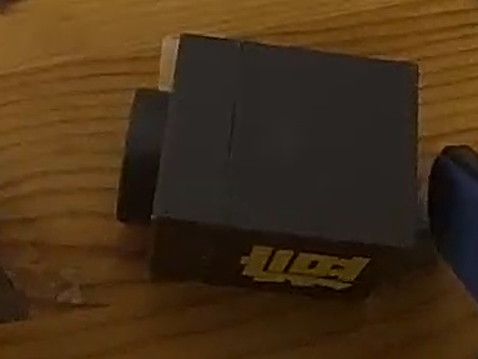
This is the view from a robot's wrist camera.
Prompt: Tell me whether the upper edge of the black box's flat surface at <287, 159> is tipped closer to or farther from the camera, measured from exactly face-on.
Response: farther

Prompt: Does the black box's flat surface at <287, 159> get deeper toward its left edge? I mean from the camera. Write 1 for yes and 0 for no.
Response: 0

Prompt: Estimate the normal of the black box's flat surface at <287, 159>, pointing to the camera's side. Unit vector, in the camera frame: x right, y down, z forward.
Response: (0.12, -0.42, -0.90)

